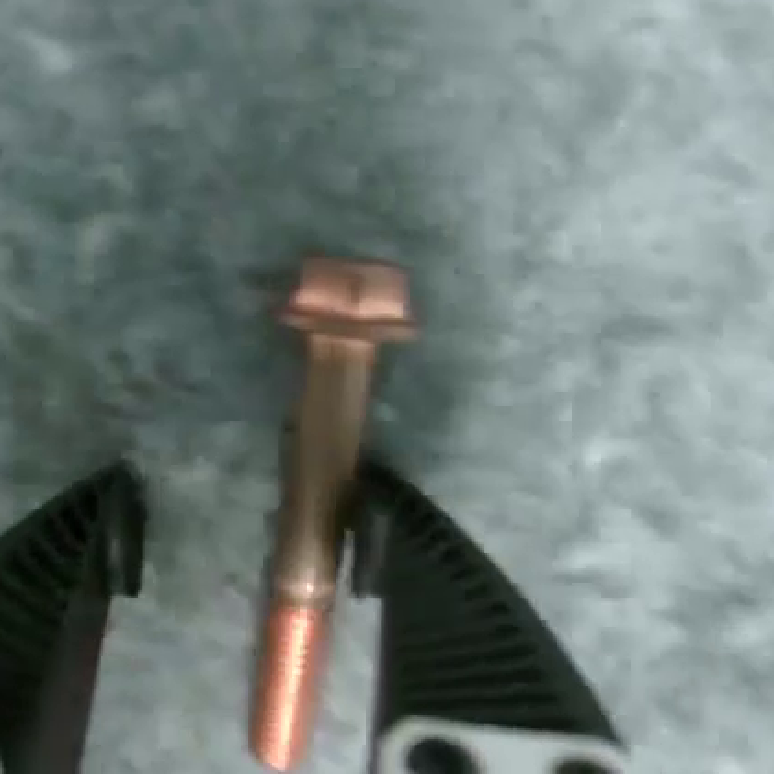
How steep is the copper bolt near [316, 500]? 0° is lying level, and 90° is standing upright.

1°

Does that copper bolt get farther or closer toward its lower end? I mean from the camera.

Farther

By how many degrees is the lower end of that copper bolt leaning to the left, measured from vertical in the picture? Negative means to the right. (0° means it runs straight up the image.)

9

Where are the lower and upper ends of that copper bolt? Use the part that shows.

[273, 768] and [356, 261]

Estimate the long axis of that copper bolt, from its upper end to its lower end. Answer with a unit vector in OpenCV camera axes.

(-0.17, 0.97, 0.18)

